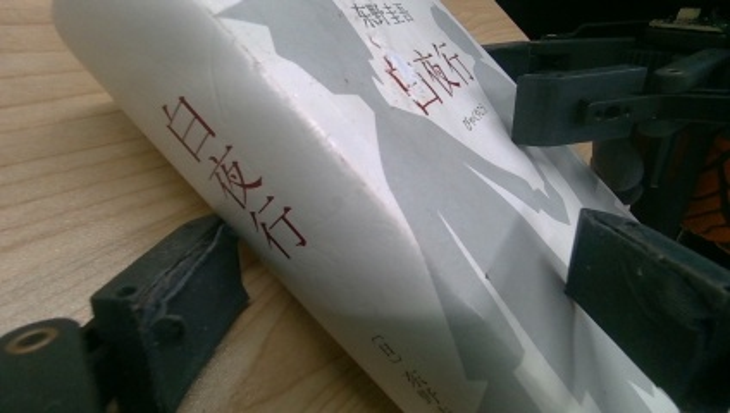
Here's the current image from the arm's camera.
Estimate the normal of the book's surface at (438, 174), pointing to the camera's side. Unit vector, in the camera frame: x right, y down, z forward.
[0.58, -0.43, -0.69]
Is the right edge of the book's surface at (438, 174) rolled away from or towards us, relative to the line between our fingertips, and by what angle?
35° away
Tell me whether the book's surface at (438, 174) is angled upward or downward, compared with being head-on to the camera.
Up
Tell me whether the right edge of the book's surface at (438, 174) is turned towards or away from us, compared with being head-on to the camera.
Away
